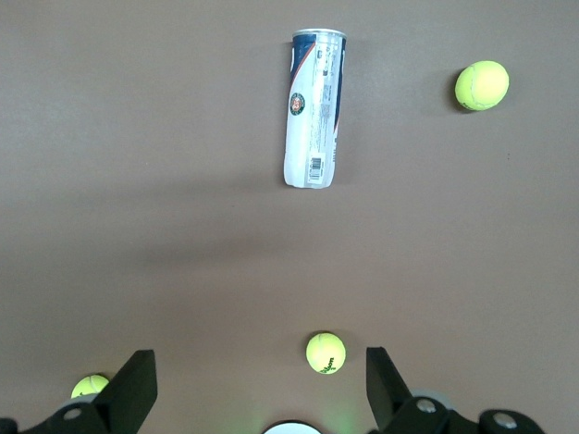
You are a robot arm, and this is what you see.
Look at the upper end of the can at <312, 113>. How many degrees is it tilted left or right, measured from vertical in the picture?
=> Right by 3°.
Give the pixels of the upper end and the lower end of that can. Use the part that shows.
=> <317, 29> and <309, 187>
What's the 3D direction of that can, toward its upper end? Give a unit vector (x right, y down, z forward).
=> (0.04, -0.98, -0.21)
